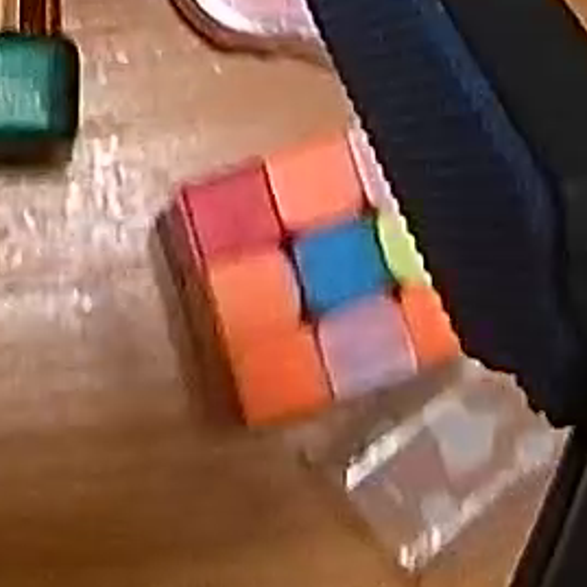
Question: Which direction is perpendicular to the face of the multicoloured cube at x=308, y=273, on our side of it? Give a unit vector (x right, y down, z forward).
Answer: [0.18, -0.05, -0.98]

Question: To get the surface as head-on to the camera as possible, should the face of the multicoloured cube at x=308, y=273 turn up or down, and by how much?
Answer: Turn it 4° down

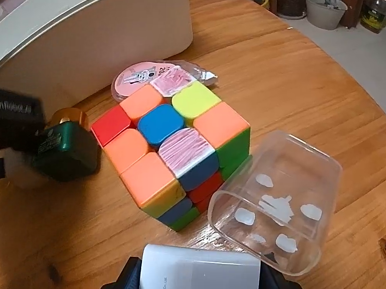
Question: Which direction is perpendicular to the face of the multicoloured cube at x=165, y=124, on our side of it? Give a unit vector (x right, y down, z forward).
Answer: [-0.19, -0.50, -0.85]

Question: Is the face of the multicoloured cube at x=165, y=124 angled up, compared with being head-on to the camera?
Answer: Yep

